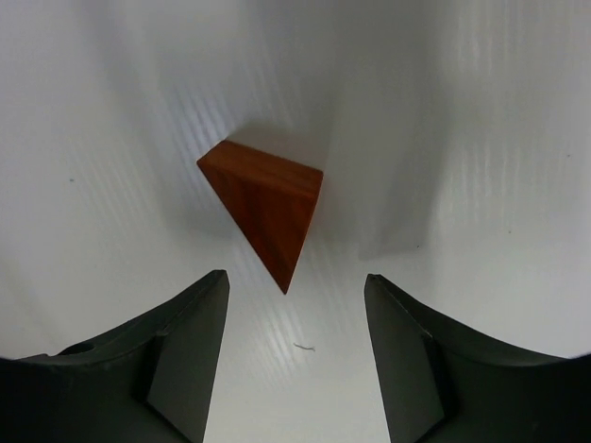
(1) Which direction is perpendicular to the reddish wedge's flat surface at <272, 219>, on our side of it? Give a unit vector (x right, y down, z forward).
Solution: [-0.11, 0.44, -0.89]
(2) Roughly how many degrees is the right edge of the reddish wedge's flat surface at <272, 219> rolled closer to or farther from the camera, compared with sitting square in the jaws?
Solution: closer to the camera by 7 degrees
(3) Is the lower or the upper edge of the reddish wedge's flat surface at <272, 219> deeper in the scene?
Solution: the lower edge
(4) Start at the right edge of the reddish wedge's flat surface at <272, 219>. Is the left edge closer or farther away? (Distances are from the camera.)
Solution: farther away
